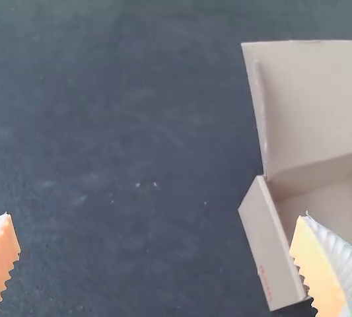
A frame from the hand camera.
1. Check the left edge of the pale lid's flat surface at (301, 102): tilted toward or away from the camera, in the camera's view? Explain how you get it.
Normal (right, down, forward): x=0.22, y=0.06, z=-0.97
Result: toward the camera
